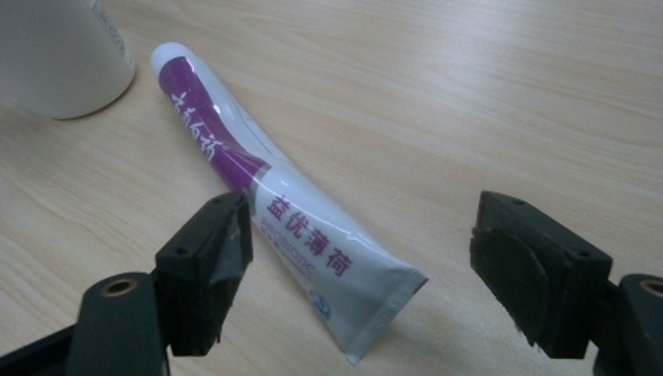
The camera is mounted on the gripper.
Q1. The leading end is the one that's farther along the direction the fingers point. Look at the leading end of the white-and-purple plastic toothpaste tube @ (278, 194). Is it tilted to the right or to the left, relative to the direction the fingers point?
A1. Left

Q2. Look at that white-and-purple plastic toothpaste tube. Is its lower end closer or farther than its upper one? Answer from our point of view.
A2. Closer

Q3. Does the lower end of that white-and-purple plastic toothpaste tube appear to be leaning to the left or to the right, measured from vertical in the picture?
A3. Right

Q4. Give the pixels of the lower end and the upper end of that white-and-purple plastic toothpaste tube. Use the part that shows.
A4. (390, 329) and (158, 47)

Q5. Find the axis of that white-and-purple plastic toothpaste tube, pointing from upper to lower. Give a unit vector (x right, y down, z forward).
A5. (0.60, 0.63, -0.49)

